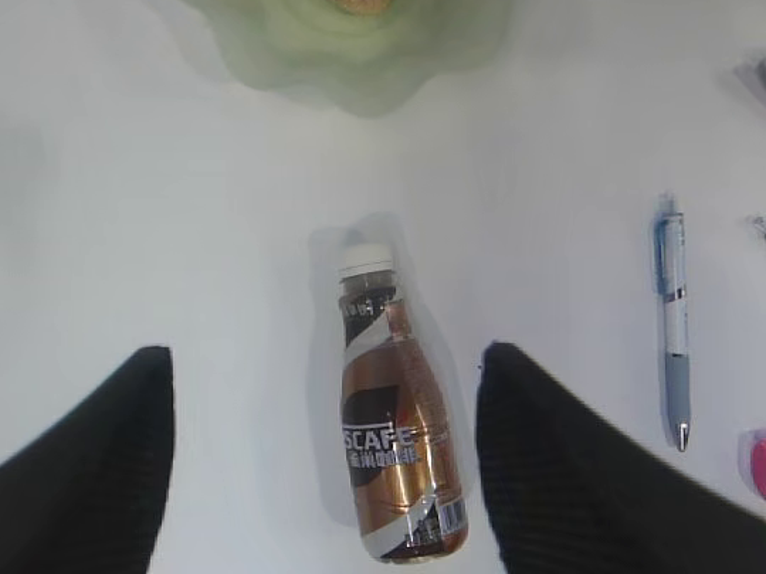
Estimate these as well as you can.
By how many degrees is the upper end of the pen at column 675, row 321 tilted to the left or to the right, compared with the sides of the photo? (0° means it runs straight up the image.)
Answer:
3 deg to the left.
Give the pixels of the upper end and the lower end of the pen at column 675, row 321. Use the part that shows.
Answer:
column 669, row 199 and column 680, row 451
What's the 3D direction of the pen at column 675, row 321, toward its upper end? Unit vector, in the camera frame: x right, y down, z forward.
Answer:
(0.01, -1.00, 0.02)
